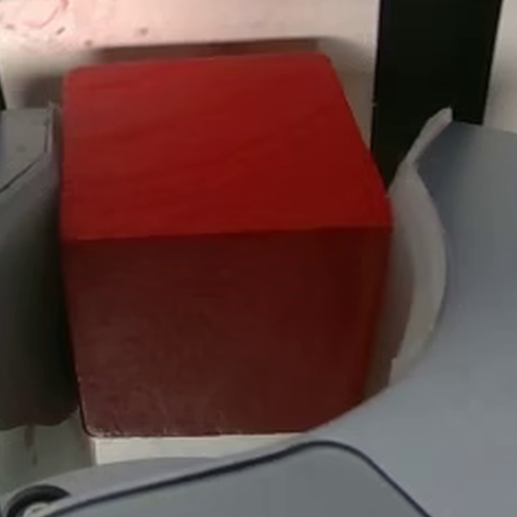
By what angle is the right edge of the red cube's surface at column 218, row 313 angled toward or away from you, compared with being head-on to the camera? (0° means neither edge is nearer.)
5° away from me
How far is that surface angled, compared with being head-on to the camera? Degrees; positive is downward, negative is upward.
42
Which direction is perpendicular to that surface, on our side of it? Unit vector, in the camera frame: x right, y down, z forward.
(0.11, 0.62, -0.78)
